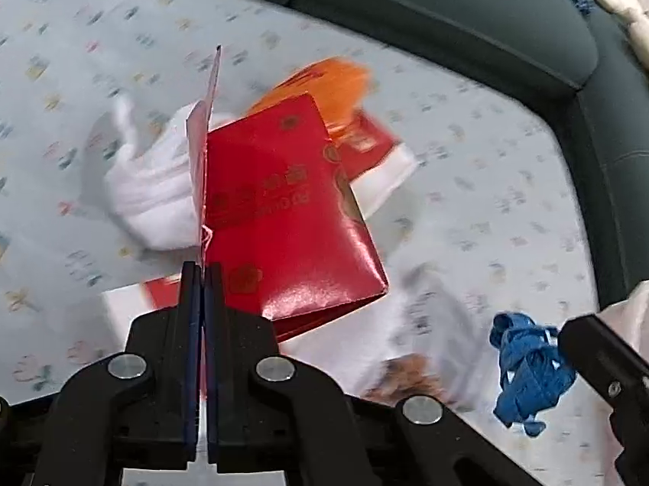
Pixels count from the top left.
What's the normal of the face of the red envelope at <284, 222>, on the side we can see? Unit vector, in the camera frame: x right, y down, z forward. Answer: (-0.04, -0.48, -0.87)
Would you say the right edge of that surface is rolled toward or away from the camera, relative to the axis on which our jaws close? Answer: toward
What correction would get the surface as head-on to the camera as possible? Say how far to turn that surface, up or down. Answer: turn it down by 32°
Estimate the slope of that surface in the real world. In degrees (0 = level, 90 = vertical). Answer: 29°
